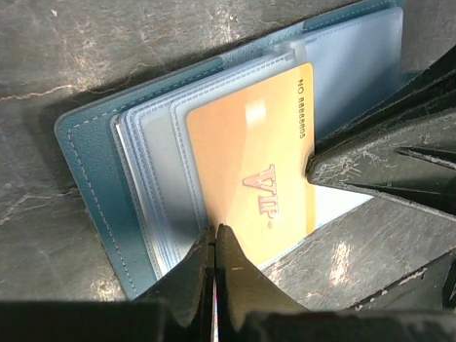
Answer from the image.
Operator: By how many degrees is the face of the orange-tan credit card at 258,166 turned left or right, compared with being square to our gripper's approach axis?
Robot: 34° right
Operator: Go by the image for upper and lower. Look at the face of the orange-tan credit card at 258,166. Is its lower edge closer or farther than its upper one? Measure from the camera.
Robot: farther
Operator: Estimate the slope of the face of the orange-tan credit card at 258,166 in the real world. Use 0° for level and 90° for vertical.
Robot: 3°
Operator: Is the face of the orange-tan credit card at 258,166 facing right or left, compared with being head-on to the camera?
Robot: right
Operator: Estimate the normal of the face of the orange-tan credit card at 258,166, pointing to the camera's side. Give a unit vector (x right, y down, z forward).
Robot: x=0.54, y=0.36, z=-0.76
